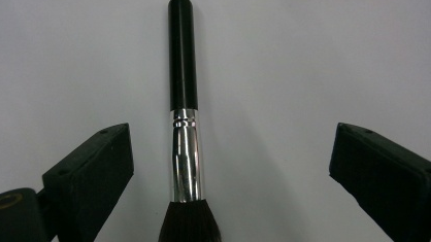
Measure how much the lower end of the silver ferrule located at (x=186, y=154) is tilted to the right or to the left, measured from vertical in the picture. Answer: right by 2°
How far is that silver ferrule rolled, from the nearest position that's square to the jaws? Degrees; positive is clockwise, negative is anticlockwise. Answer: -5
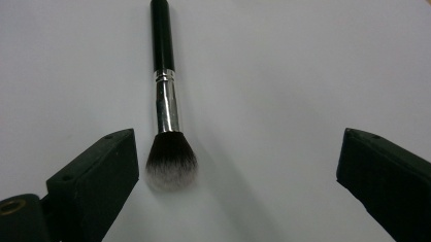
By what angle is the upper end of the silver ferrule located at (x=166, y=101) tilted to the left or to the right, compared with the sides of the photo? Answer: left by 5°
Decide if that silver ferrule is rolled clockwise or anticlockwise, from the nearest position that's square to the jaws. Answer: anticlockwise
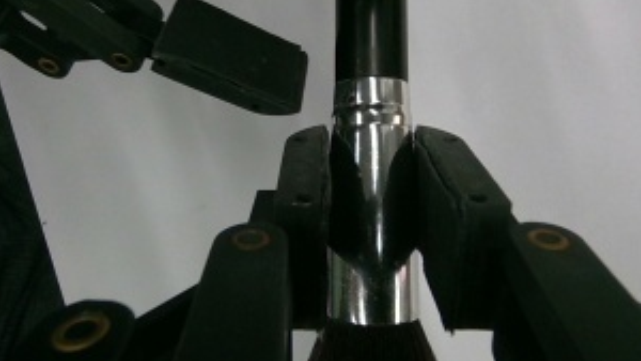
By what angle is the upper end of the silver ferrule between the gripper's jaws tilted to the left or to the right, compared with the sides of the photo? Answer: right by 1°
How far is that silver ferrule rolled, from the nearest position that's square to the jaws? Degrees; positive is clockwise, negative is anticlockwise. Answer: 1
